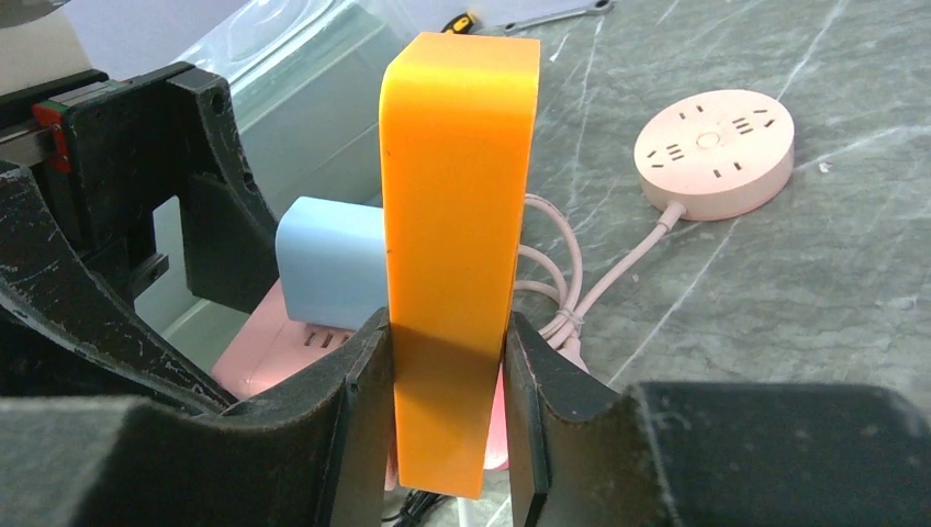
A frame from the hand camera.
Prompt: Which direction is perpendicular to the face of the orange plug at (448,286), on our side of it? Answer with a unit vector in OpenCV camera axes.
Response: x=-0.10, y=0.58, z=-0.81

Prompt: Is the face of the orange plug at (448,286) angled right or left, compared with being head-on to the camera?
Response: left

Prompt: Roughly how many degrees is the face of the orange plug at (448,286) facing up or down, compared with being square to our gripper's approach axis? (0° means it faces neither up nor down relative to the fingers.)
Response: up by 14°

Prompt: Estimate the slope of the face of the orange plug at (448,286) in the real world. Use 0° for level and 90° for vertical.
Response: 73°

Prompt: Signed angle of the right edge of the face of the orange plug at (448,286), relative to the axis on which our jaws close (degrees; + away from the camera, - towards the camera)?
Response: -4

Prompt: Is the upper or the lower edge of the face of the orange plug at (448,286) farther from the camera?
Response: lower

